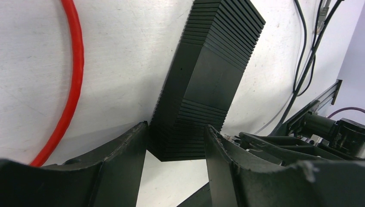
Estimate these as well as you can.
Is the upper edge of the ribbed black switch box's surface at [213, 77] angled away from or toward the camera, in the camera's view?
Toward
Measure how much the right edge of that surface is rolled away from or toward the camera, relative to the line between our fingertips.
Away by 37 degrees
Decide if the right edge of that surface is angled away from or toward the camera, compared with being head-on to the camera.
Away
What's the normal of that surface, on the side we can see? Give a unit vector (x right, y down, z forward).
(0.60, 0.31, -0.74)
